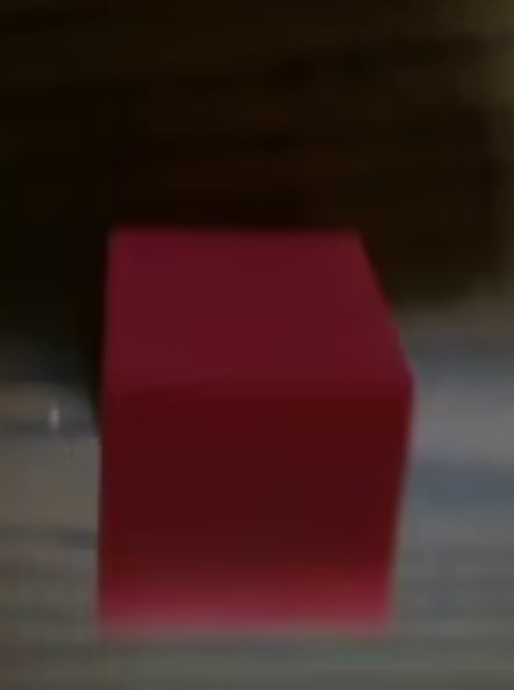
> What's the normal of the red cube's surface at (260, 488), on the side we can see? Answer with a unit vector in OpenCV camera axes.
x=0.08, y=0.44, z=-0.90
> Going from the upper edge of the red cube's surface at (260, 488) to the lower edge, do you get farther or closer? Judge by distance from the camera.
farther
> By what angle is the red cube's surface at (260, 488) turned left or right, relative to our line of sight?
right by 6 deg
